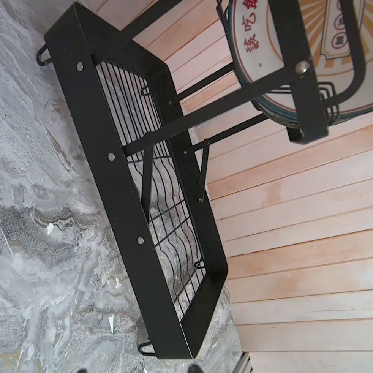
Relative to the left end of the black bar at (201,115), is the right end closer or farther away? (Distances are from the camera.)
closer

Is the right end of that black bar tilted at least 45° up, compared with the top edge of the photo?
no

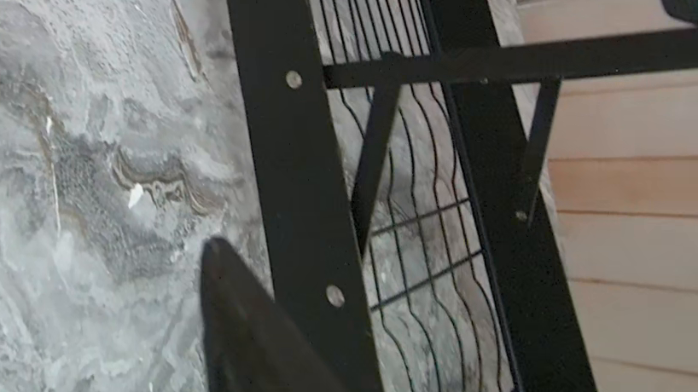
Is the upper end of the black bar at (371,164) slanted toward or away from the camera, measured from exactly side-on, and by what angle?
13° toward

